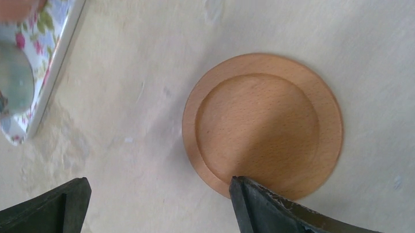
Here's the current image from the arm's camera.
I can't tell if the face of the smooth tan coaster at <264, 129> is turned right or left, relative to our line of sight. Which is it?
left

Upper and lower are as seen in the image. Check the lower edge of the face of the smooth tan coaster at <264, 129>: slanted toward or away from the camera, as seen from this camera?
away

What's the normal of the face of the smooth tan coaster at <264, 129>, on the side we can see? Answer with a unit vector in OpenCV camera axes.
[-0.39, 0.12, -0.91]

